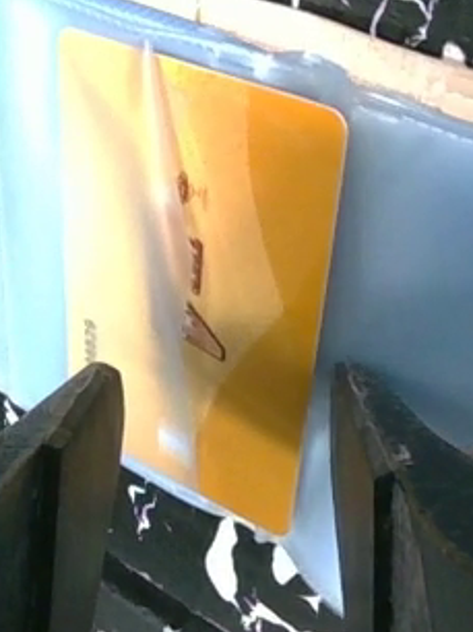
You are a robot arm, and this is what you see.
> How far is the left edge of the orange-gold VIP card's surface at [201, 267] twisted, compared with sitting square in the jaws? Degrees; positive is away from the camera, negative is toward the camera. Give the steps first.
Normal (right, down, forward): x=-0.56, y=0.41, z=-0.72
Line between the fingertips: x=1.00, y=-0.01, z=-0.02
Result: 33
